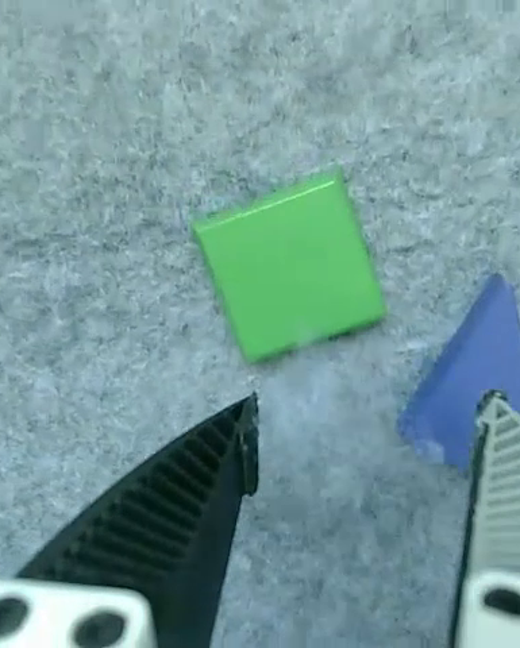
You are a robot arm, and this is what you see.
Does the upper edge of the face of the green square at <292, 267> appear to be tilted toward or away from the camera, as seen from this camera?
Toward
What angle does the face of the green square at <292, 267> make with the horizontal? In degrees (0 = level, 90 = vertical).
3 deg
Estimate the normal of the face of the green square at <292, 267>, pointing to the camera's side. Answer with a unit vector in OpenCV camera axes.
[-0.05, 0.32, -0.95]
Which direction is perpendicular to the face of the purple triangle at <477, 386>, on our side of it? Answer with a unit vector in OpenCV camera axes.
[-0.07, 0.32, -0.95]
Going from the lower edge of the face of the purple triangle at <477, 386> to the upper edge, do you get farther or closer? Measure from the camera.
Closer
